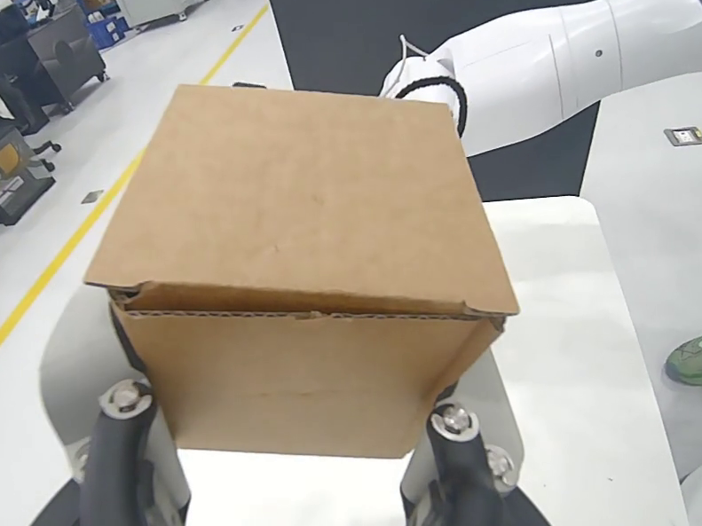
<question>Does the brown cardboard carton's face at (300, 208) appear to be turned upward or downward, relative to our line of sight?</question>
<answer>up</answer>
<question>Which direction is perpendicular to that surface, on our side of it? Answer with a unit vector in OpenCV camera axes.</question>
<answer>x=0.15, y=-0.67, z=-0.73</answer>
